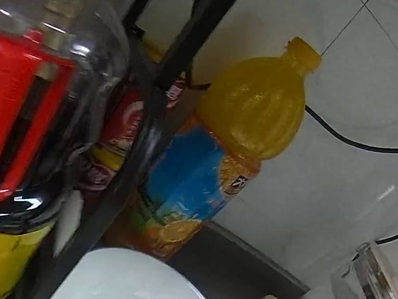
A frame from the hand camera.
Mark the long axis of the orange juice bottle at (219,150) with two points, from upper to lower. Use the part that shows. (308,45) and (124,257)
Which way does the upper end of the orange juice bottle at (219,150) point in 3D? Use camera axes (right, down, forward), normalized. (0.64, -0.75, -0.19)
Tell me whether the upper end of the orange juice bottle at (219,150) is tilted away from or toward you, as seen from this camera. toward
